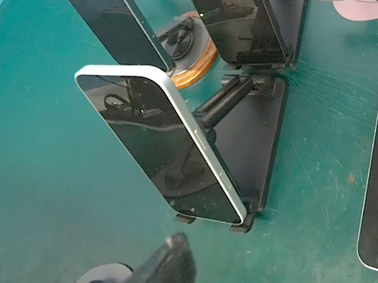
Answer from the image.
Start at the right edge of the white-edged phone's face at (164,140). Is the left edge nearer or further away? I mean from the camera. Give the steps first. Normal (right, down, forward): (-0.50, 0.72, -0.48)
Result: further away
